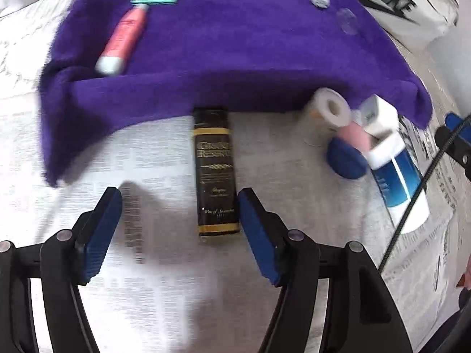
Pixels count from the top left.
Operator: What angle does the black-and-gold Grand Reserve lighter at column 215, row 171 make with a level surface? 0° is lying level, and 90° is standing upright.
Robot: 3°
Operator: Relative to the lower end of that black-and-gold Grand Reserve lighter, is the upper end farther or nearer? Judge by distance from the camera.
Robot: farther
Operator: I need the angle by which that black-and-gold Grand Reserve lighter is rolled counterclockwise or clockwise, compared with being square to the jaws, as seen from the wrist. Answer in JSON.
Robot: {"direction": "counterclockwise", "degrees": 2}
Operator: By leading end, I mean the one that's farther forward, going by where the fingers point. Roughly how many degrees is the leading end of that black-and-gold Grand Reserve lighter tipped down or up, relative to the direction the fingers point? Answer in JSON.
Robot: {"direction": "up", "degrees": 49}
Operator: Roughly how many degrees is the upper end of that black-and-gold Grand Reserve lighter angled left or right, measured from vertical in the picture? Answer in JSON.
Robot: {"direction": "left", "degrees": 5}
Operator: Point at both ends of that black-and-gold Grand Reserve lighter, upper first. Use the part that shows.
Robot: column 209, row 107 and column 219, row 234
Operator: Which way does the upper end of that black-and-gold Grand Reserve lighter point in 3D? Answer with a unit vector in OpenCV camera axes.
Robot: (-0.11, -0.96, 0.24)
